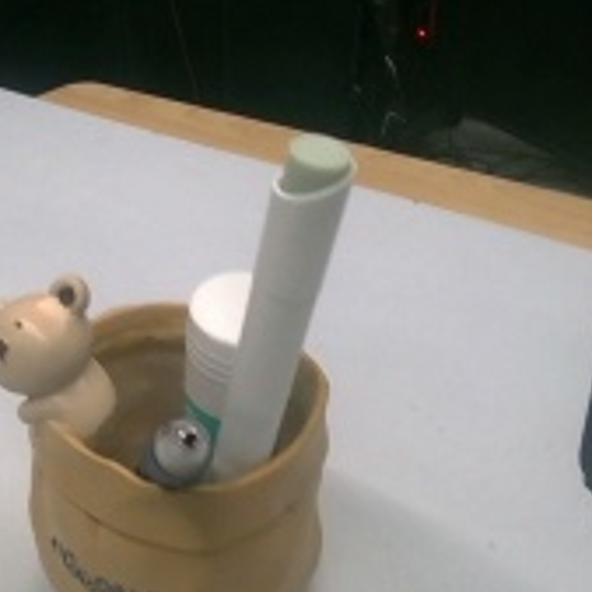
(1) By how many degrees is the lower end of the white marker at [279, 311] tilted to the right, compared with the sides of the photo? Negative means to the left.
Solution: -14
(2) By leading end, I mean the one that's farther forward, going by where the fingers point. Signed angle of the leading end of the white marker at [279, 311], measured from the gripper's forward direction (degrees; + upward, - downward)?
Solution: -65
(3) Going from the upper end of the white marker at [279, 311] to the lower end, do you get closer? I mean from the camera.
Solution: no
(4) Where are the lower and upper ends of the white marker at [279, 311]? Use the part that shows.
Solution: [234, 484] and [323, 138]
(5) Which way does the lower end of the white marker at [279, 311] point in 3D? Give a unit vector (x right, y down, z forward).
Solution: [-0.20, 0.73, 0.65]
